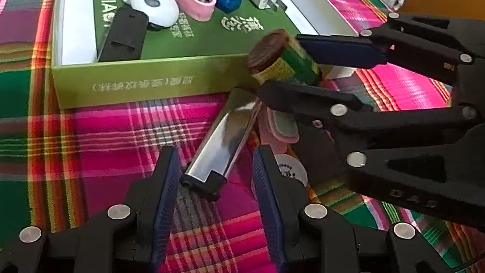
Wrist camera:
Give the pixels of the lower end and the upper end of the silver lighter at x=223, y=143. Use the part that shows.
x=196, y=194 and x=249, y=92
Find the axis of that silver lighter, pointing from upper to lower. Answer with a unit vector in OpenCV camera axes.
x=-0.33, y=0.71, z=-0.61
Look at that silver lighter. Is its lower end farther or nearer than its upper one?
nearer
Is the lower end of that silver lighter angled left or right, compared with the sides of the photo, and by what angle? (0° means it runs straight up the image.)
28 deg left
